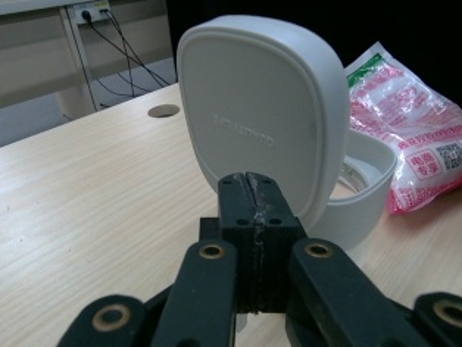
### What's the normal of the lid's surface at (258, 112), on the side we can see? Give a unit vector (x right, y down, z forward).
(-0.70, 0.49, -0.51)

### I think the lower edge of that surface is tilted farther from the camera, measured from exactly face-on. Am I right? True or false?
True

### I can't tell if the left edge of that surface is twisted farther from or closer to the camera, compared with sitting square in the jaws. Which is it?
Farther from the camera

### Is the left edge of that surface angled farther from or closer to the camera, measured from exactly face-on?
Farther from the camera

